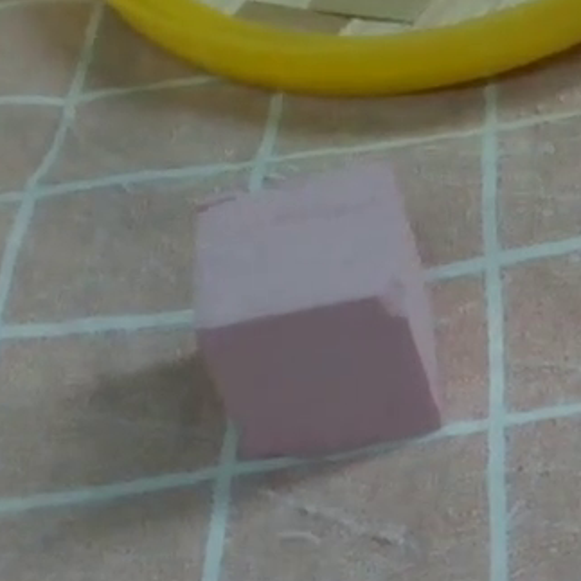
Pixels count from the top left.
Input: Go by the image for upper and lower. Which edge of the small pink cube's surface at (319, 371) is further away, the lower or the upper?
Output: Lower.
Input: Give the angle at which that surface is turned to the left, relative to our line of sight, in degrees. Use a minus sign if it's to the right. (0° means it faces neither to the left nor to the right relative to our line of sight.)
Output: 3
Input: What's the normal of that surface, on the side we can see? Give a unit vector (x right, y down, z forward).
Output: x=-0.05, y=0.67, z=-0.74
